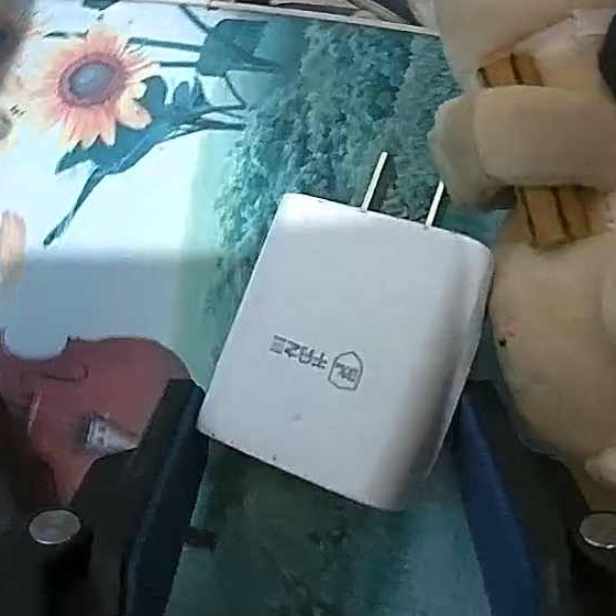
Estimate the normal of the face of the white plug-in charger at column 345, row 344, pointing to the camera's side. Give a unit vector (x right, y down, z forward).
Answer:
x=-0.23, y=-0.24, z=-0.94
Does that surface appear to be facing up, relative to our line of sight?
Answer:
Yep
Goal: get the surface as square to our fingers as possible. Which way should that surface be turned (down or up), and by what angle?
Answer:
Turn it 36 deg down
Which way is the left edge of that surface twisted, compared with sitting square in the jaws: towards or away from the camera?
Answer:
Away
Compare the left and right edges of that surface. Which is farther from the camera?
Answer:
Left
